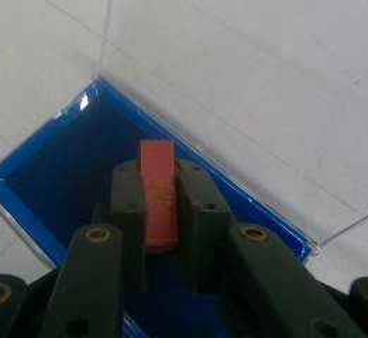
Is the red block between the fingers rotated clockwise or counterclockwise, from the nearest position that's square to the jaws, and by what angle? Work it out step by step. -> Ends: upper (157,139); lower (164,252)
Axis, lower to upper (right, down, forward): [-0.09, -0.91, 0.40]
Fingers: [-0.17, -0.31, 0.94]
Result: Counterclockwise by 2 degrees
